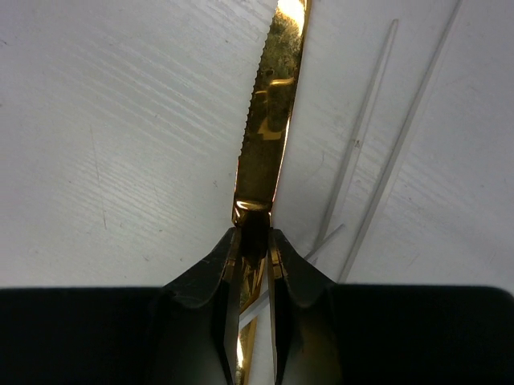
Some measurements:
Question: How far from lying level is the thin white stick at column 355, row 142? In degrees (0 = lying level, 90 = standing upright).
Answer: 0°.

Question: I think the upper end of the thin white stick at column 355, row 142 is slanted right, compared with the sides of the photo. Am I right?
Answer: Yes.

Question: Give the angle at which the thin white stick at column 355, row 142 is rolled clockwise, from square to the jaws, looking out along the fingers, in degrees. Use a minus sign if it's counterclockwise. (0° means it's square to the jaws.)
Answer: 19

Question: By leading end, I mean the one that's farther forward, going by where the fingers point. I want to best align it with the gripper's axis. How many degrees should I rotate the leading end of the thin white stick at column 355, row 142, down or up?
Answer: Turn it down by 56°.

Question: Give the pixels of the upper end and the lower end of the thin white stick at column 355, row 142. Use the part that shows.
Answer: column 397, row 19 and column 318, row 247

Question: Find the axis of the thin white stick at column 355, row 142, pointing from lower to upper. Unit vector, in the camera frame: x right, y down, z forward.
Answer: [0.26, -0.93, -0.25]

